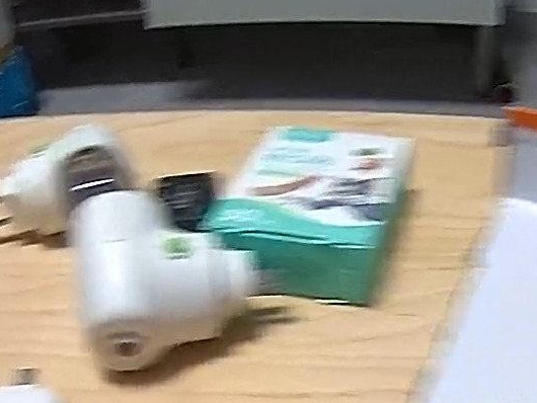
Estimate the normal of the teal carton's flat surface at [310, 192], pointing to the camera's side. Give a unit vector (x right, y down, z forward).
[-0.07, -0.85, -0.52]
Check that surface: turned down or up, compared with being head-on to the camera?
up
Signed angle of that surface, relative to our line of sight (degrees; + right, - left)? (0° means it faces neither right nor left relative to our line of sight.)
-4
